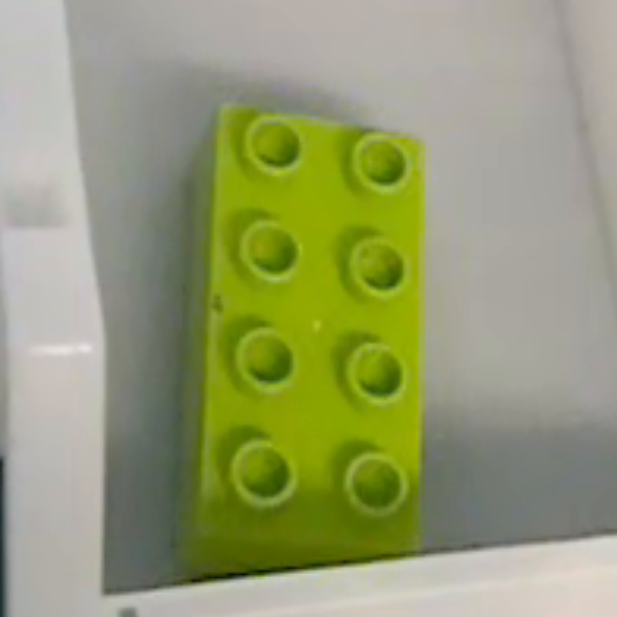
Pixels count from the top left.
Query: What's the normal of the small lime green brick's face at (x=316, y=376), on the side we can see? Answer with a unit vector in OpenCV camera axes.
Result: (0.25, -0.31, -0.92)
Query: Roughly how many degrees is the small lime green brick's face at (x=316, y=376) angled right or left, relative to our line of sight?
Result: 15° right
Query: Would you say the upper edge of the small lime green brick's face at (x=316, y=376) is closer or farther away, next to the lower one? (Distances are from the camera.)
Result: Farther away
